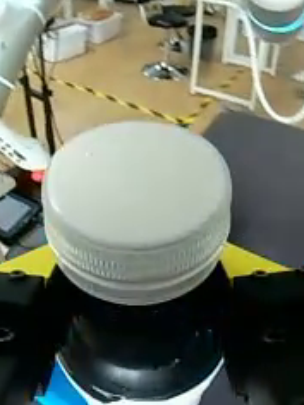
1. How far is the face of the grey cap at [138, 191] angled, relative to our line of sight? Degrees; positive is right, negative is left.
-2
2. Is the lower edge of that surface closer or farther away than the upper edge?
closer
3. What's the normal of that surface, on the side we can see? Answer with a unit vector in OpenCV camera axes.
(0.01, -0.59, -0.81)
